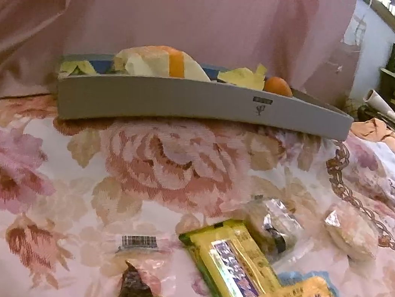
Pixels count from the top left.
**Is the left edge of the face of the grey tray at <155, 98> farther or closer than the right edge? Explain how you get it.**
Normal (right, down, forward): [0.36, 0.51, -0.78]
Result: closer

